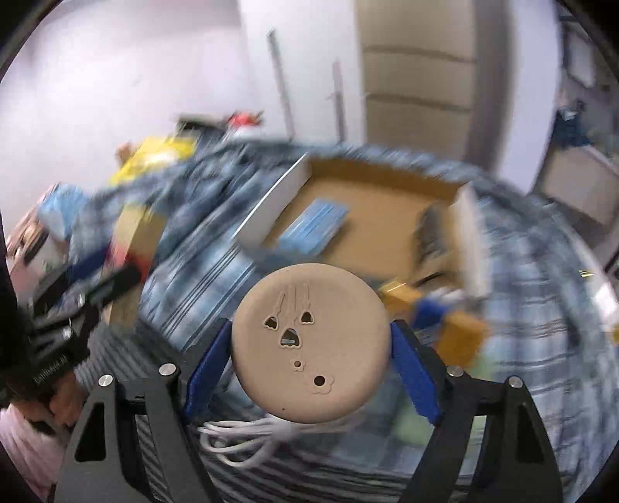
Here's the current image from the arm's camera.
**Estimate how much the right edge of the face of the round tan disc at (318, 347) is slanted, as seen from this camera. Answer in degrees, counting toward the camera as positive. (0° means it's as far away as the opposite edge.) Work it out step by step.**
Normal (right, down, forward): [-0.05, -0.48, -0.87]
Result: 1

